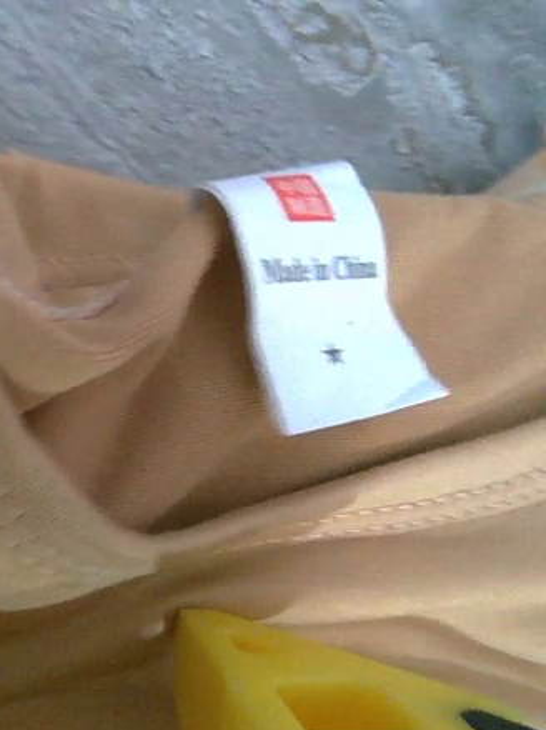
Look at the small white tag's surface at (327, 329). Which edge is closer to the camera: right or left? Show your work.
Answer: Normal (right, down, forward): [0.57, -0.09, -0.81]
Result: left
